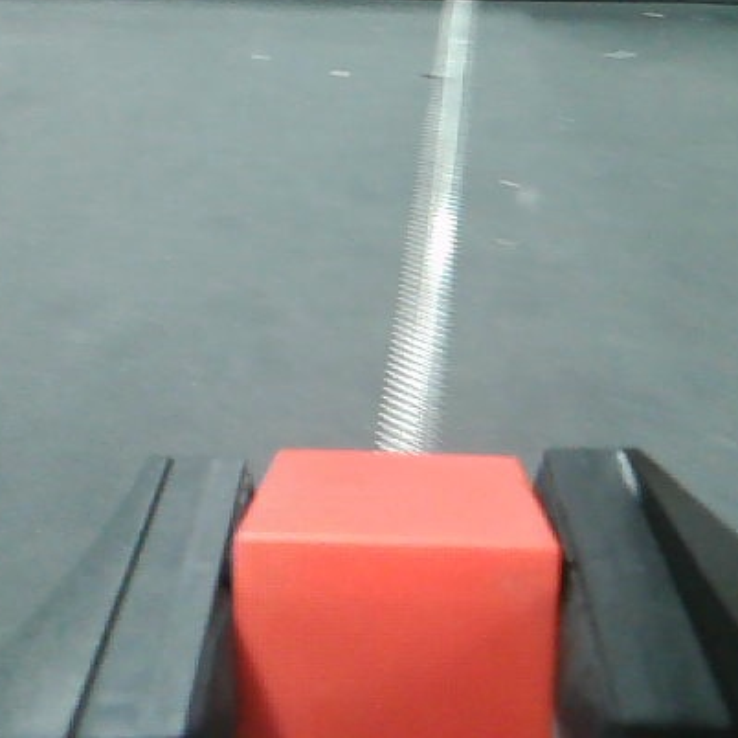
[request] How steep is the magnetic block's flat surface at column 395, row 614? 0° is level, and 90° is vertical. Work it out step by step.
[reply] Normal (right, down, forward): (0.04, 0.26, -0.96)
Up: (-0.02, -0.73, -0.69)
Result: 62°
